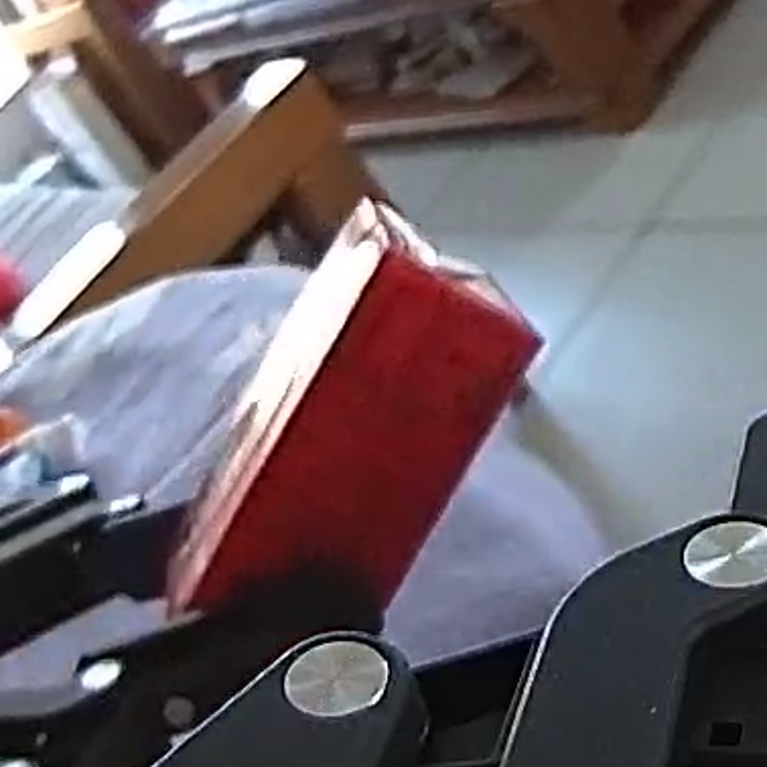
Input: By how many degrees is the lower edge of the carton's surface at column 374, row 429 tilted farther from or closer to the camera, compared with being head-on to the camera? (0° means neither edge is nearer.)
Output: farther by 21 degrees
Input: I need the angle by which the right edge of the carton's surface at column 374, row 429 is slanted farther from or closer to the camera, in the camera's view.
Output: farther by 9 degrees
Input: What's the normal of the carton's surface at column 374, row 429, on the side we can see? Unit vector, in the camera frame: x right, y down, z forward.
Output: (0.16, 0.32, -0.94)
